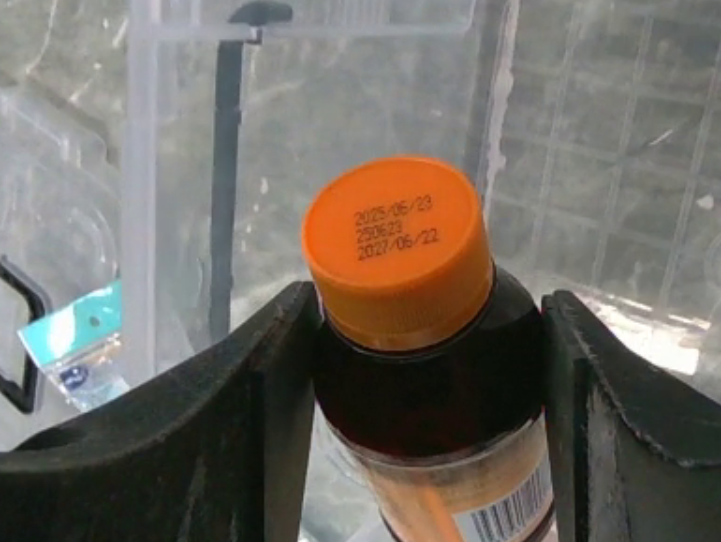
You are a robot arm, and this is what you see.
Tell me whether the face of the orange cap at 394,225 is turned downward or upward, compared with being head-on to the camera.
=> Upward
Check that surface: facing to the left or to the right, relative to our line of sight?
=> To the left
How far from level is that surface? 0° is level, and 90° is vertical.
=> 56°
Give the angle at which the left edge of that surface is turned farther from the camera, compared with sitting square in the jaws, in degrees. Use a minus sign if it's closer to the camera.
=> 8
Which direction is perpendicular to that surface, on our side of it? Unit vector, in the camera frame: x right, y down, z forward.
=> x=-0.24, y=-0.60, z=-0.76
